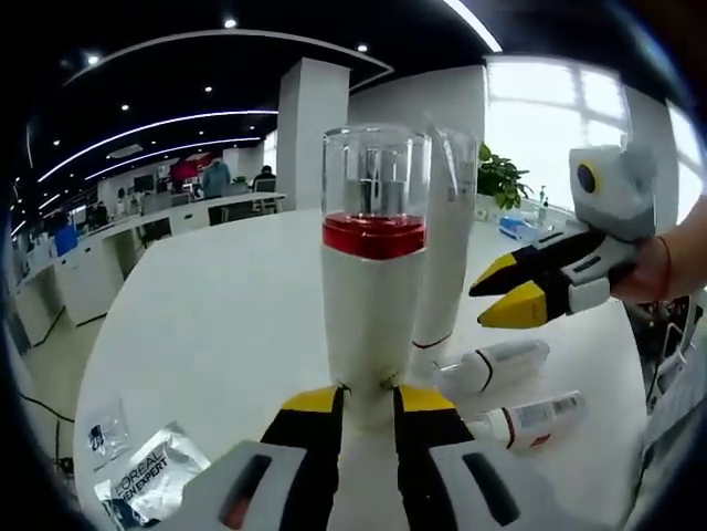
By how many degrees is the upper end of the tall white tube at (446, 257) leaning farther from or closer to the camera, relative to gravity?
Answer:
farther by 3 deg
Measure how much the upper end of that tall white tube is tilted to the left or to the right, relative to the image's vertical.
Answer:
right by 8 deg
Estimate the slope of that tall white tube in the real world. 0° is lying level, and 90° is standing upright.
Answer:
87 deg
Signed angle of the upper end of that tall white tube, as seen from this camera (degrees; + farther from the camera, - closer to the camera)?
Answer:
-19
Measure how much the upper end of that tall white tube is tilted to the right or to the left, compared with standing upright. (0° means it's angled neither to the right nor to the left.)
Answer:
left by 1 deg
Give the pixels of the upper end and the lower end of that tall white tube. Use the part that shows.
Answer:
(457, 129) and (419, 384)
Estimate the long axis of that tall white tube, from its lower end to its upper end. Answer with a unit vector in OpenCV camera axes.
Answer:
(0.03, -0.95, -0.31)
